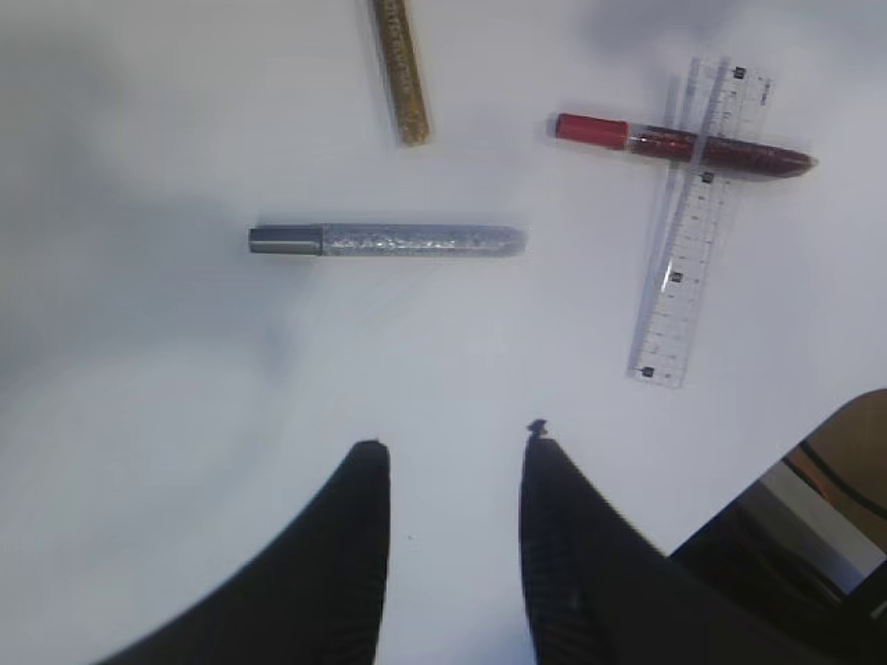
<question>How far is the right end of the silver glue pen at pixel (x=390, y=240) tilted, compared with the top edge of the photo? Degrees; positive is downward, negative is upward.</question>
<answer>0</answer>
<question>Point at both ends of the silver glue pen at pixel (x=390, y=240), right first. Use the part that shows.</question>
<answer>(x=526, y=241) and (x=249, y=239)</answer>
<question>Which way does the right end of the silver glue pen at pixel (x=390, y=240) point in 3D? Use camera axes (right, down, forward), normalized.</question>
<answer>x=1.00, y=-0.01, z=0.09</answer>
